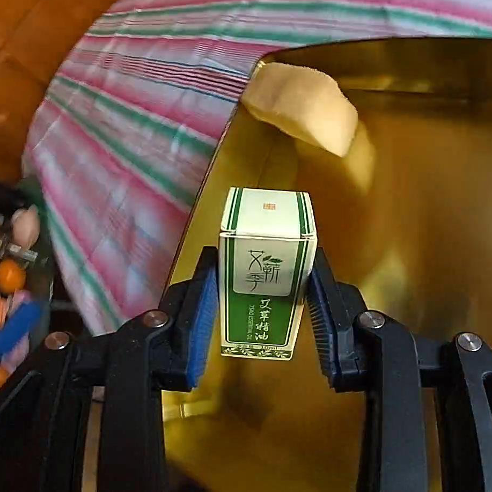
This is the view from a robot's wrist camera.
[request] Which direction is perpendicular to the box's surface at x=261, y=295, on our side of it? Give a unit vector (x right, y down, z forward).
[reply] x=-0.14, y=0.59, z=-0.80
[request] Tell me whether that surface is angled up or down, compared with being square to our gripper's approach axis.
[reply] down
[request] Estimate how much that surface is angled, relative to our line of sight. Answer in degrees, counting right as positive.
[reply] -8
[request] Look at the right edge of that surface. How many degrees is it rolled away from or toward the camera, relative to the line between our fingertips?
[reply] toward by 6°
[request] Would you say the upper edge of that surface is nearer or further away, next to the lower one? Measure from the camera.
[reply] nearer
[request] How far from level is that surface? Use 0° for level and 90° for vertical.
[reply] 53°
